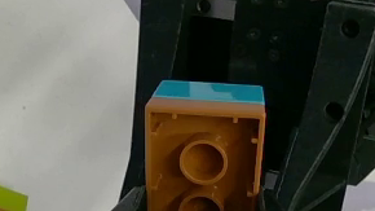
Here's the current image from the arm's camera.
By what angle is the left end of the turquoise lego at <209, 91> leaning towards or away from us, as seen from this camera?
away from us by 3 degrees

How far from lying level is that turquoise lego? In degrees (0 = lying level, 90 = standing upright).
53 degrees

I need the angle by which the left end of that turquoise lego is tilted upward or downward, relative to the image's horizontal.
upward by 4 degrees

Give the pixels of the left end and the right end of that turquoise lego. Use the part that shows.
<153, 88> and <264, 95>

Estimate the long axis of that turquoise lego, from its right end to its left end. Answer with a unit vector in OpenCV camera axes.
x=-0.99, y=-0.07, z=0.09

